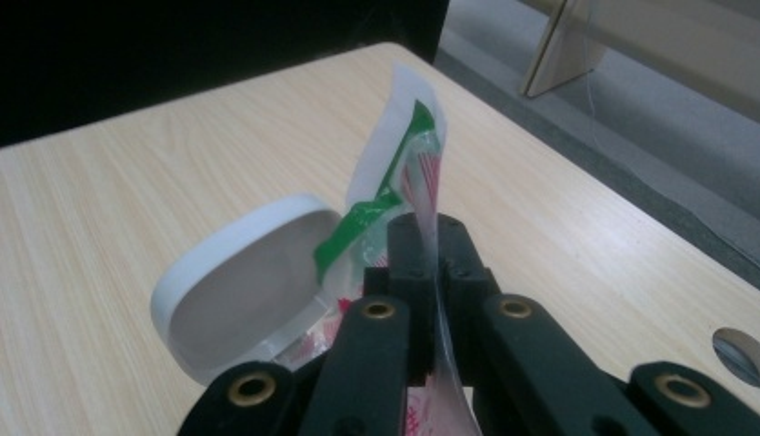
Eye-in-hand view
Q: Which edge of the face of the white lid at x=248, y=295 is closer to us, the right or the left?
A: The left edge.
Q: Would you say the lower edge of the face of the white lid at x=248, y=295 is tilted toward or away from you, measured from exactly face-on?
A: Away from me.
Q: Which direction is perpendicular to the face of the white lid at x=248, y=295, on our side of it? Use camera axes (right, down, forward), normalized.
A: (0.72, 0.58, -0.39)
